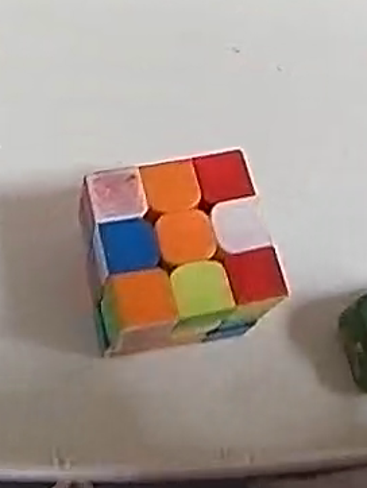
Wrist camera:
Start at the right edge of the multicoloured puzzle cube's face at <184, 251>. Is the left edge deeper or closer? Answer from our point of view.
closer
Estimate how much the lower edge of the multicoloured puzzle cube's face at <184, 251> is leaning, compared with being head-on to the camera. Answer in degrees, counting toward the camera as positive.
18
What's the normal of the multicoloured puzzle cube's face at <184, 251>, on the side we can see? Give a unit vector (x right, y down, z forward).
[0.17, -0.31, -0.94]
